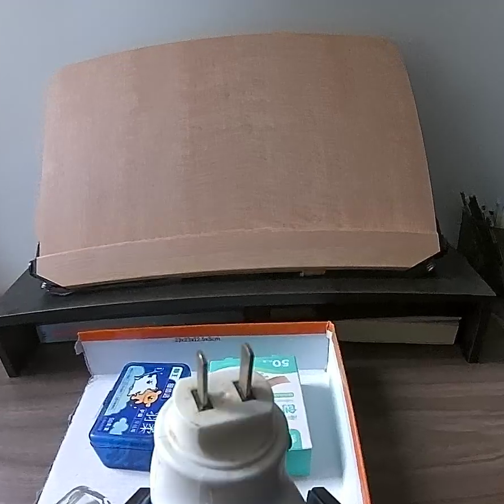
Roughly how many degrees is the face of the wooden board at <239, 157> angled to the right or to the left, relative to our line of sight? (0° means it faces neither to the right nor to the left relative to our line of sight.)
left by 5°

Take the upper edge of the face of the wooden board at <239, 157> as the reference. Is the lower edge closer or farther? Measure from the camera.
closer

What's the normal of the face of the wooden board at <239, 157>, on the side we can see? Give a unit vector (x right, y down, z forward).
x=-0.04, y=-0.20, z=-0.98

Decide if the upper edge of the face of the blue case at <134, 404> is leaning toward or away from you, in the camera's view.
away

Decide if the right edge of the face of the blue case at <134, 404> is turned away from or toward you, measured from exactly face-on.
toward

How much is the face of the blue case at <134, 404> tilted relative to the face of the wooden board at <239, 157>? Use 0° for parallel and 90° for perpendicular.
56°

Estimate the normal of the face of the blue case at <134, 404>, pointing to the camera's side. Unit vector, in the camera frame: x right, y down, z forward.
x=-0.07, y=-0.92, z=-0.38

